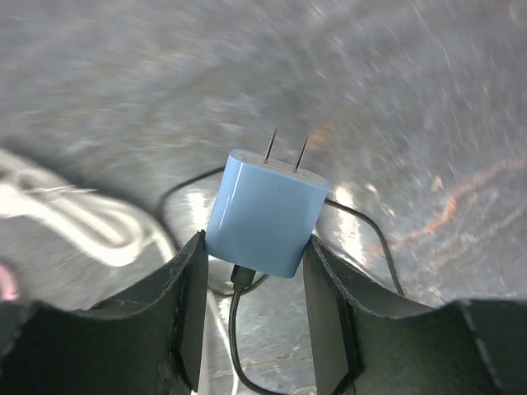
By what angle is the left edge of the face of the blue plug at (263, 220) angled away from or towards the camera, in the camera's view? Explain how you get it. Normal (right, down, forward): [0.00, 0.25, -0.97]
Result: 0 degrees
